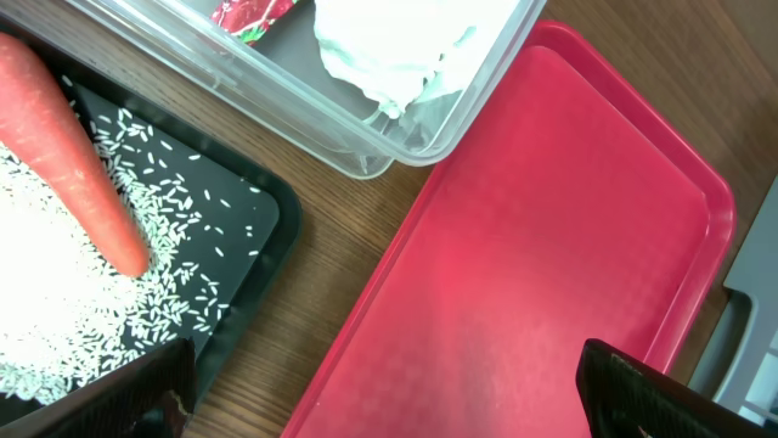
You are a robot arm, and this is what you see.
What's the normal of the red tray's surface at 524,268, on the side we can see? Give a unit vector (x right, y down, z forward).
x=0.31, y=0.07, z=-0.95

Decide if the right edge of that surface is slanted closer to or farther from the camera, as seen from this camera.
Farther from the camera

